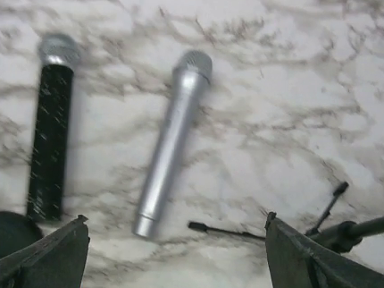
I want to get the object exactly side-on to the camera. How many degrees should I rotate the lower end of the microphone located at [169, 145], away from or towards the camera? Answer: turn it away from the camera by 18°
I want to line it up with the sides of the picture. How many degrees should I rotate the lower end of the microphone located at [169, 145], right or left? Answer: turn it right by 17°
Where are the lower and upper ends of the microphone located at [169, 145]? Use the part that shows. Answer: [142, 236] and [199, 51]
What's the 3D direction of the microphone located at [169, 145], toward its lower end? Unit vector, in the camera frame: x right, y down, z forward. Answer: (-0.27, 0.91, -0.32)
